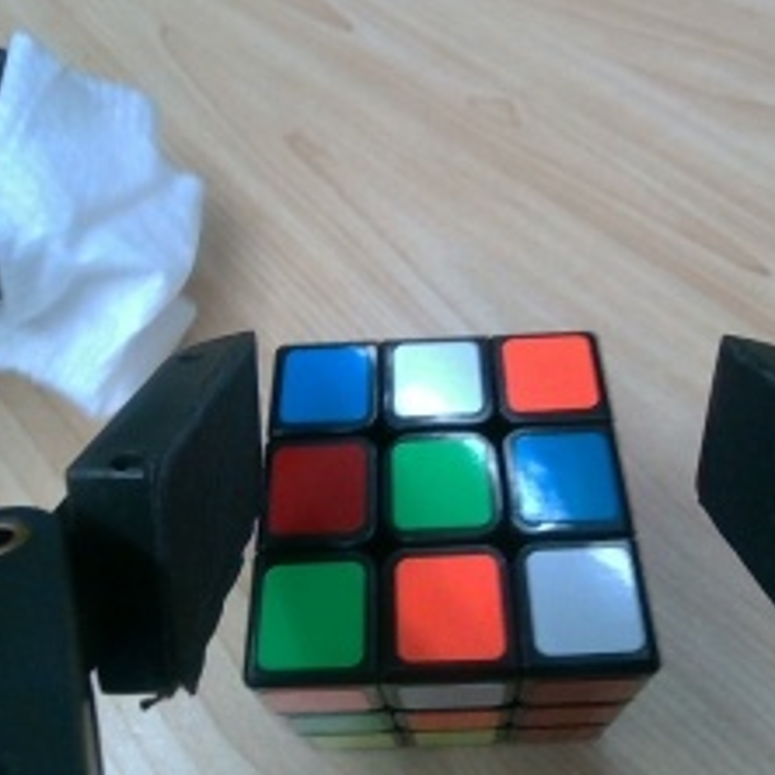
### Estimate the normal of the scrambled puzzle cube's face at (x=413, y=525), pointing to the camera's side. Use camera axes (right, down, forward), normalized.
(-0.11, -0.56, -0.82)

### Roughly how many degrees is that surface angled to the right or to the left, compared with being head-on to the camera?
to the left by 5 degrees

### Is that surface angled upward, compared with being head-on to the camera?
yes

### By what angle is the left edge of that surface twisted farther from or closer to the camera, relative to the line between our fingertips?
farther from the camera by 6 degrees

